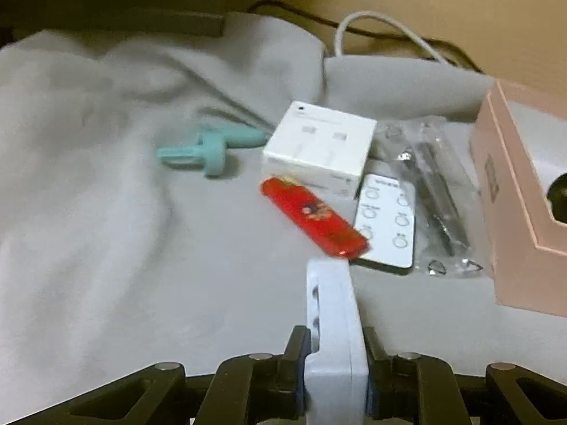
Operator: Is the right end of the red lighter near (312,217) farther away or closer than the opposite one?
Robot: Closer.
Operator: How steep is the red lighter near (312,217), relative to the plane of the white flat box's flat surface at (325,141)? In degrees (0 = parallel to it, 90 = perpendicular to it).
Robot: 6 degrees.
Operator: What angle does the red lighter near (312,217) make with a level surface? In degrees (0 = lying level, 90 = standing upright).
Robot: 2 degrees.
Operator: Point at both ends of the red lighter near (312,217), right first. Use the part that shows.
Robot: (359,258) and (266,176)
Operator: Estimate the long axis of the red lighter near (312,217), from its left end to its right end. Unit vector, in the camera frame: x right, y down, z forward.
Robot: (0.59, 0.54, -0.60)
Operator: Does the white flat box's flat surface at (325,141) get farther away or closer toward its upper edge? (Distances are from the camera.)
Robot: Farther away.
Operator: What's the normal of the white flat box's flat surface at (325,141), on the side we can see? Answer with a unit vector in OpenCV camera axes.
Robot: (0.04, -0.68, -0.74)
